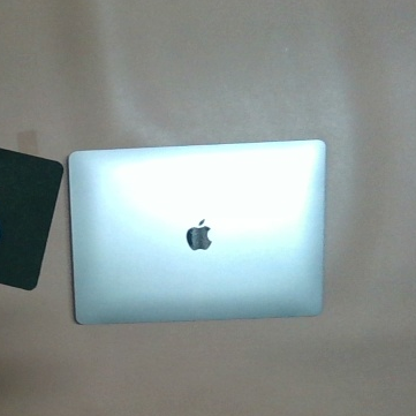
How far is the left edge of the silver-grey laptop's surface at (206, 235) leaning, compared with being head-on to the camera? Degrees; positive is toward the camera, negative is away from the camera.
16

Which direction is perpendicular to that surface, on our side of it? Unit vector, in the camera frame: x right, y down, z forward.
[0.27, -0.04, -0.96]

